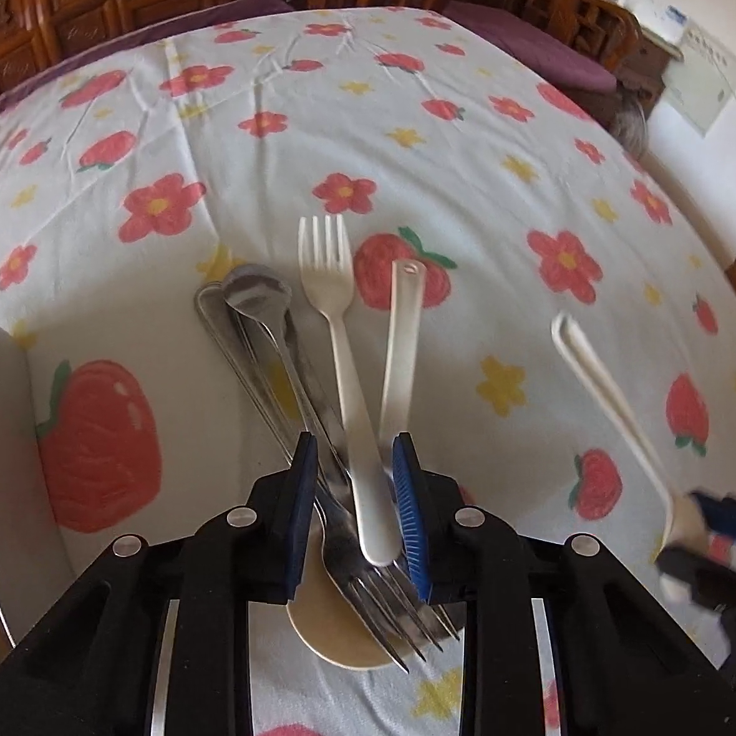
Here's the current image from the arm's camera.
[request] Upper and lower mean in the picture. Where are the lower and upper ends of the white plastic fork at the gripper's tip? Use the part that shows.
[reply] (385, 565) and (317, 215)
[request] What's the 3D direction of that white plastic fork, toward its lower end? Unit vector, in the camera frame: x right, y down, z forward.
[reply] [0.19, 0.82, -0.54]
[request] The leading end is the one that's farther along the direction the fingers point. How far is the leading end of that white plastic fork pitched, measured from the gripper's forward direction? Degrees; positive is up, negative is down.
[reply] 38
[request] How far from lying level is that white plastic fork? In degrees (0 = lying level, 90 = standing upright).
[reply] 13°
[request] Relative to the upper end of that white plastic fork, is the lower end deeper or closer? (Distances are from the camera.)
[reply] closer
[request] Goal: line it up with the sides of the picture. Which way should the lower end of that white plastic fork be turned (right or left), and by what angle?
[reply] turn it 11° left
